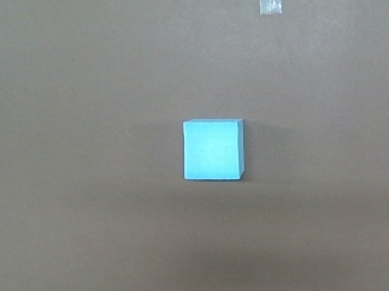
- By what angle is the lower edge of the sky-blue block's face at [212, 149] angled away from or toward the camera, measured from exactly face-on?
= 6° away
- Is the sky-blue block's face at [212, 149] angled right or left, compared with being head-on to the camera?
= left
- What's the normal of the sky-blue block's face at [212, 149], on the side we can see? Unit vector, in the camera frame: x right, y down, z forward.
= [-0.19, 0.09, -0.98]
